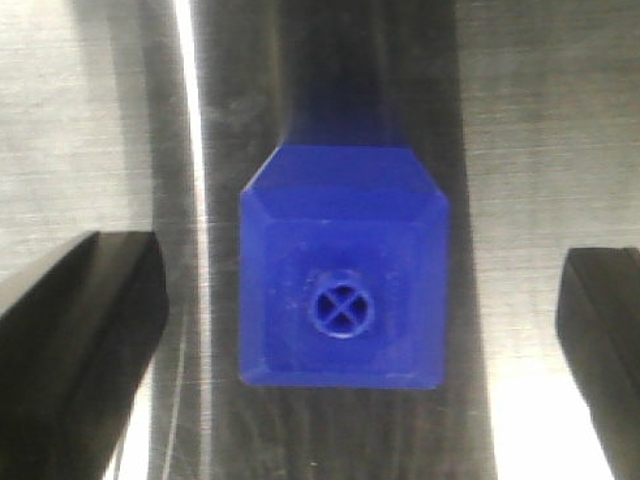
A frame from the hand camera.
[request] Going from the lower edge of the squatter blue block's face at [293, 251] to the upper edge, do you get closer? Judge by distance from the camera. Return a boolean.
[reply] true
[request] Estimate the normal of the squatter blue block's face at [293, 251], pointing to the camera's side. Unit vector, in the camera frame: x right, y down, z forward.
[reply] x=-0.04, y=0.13, z=-0.99
